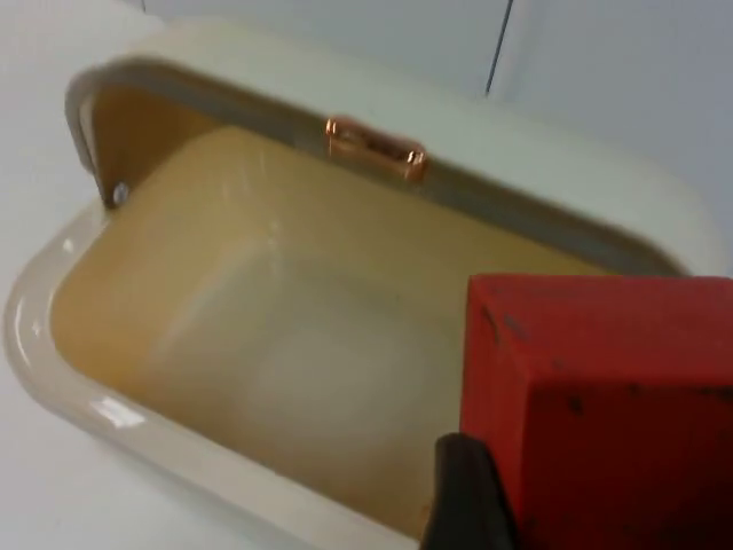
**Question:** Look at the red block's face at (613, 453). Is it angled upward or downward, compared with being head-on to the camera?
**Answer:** down

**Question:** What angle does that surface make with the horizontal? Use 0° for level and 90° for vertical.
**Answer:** 53 degrees

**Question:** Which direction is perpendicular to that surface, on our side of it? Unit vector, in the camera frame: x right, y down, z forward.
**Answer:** (-0.06, 0.24, -0.97)

